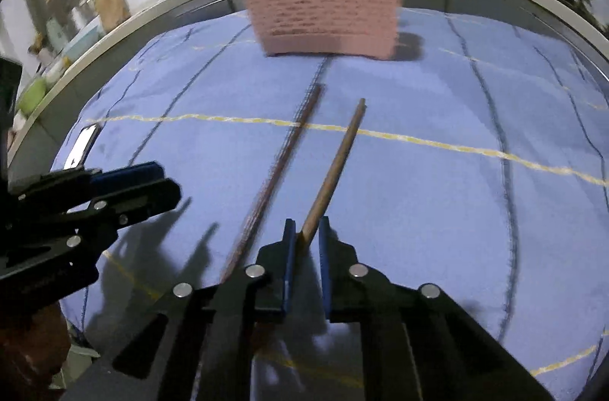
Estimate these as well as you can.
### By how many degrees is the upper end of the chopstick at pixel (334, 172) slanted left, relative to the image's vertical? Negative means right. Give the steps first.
Ends: upper (365, 99); lower (301, 246)
Result: -23

